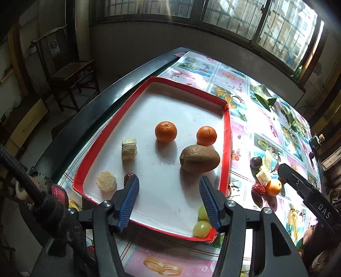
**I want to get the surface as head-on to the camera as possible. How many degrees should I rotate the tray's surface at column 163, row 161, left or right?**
turn it left by 7°

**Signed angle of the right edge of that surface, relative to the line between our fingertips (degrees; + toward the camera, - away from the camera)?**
-8

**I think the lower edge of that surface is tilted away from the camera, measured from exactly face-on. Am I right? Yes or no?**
no

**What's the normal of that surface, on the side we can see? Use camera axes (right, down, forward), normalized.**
(0.16, -0.57, -0.81)

